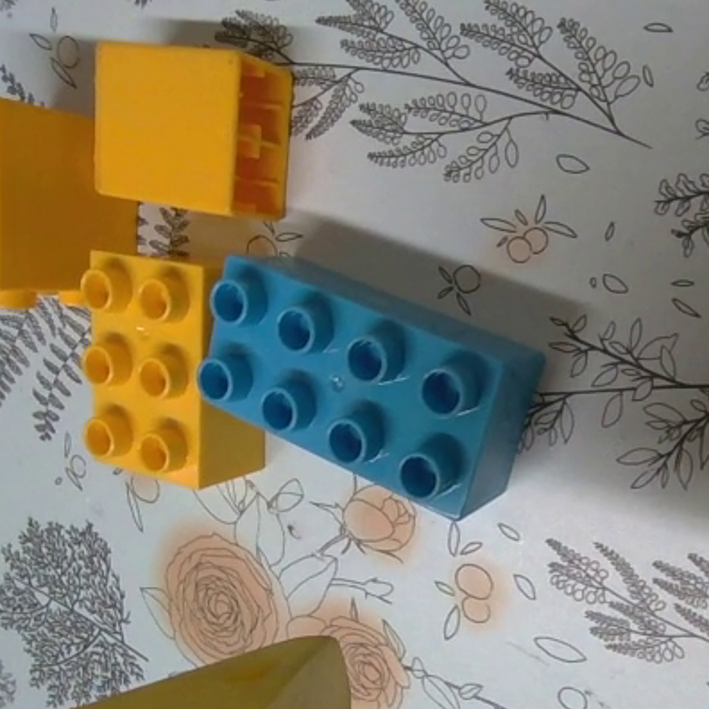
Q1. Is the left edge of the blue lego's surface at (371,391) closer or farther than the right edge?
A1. Farther.

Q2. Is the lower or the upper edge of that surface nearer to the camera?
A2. Upper.

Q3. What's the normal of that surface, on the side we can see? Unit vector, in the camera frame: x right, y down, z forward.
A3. [-0.60, 0.09, -0.79]

